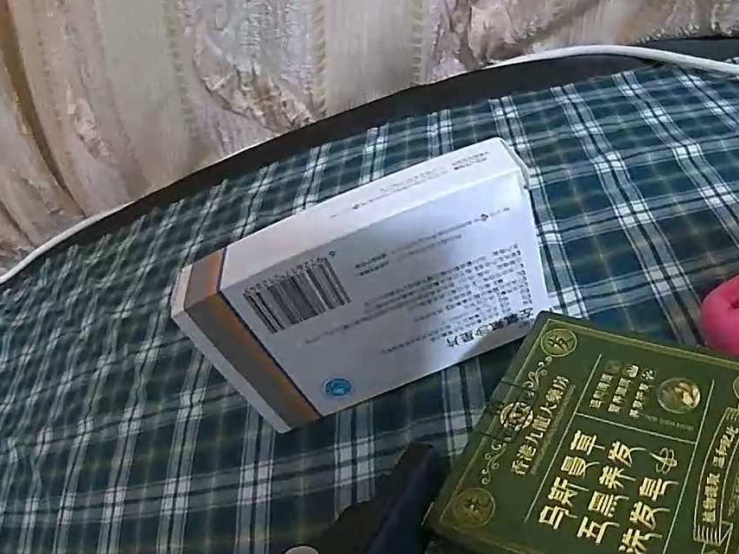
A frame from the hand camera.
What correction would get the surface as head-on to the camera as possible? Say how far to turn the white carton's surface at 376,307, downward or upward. Turn it up by 41°
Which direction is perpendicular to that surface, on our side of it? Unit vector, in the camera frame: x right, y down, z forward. (0.11, 0.61, -0.78)
